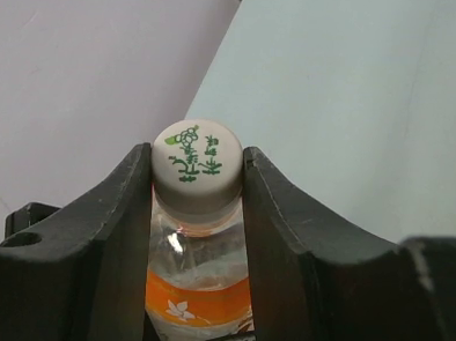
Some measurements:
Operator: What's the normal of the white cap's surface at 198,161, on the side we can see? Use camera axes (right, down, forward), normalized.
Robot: (0.05, -0.42, -0.91)
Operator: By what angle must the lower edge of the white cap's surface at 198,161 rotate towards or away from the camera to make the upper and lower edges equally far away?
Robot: turn it 26° away from the camera
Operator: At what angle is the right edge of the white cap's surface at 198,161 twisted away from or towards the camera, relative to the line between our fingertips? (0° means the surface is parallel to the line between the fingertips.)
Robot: 0°
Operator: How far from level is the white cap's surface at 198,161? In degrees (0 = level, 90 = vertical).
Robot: 41°
